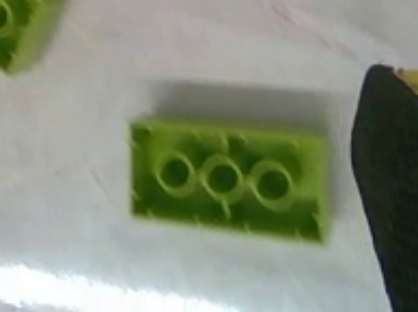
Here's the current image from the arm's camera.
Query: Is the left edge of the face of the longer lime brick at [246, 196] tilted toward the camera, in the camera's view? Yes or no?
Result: No.
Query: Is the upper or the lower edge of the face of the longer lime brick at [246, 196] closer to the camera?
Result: The upper edge.
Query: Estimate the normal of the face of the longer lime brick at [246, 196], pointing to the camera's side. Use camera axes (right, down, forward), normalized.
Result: (-0.30, 0.17, -0.94)
